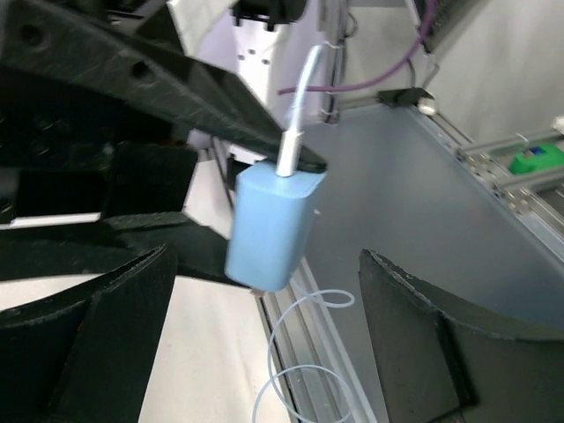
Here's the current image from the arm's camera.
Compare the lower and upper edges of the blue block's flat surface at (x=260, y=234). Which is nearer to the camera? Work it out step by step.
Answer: Normal (right, down, forward): (-0.38, 0.33, -0.86)
Result: The upper edge.
